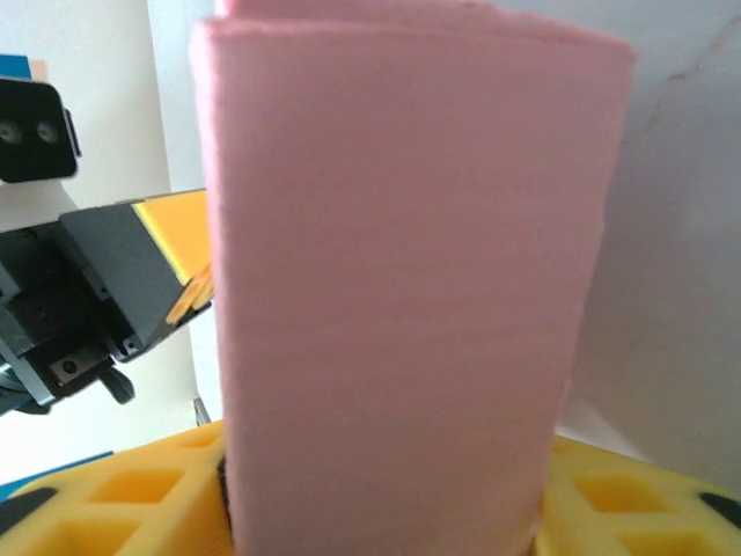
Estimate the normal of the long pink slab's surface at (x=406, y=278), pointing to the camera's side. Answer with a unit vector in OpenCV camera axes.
(0.17, 0.29, -0.94)

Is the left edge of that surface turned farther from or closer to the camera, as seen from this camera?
Closer.

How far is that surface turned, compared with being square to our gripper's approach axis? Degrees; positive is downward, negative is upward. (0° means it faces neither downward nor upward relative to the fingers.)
-10

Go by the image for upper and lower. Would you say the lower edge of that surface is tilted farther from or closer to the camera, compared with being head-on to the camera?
Farther.

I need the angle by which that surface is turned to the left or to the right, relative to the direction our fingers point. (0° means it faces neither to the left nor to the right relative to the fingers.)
Right by 10°.

